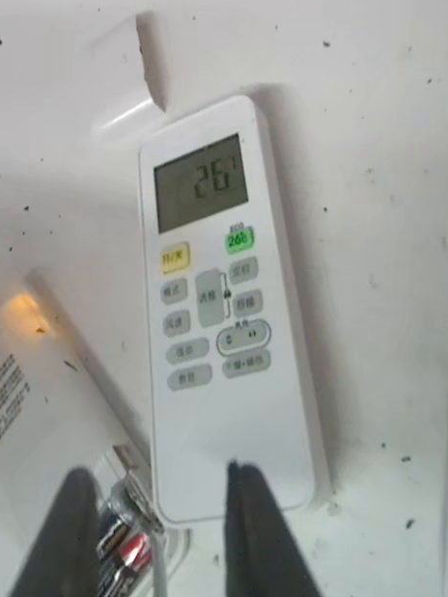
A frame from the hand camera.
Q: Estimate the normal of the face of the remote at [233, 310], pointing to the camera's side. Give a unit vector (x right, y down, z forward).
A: x=-0.49, y=-0.23, z=-0.84
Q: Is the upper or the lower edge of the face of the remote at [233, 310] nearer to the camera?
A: lower
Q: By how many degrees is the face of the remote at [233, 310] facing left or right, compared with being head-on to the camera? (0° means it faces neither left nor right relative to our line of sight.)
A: 30° left
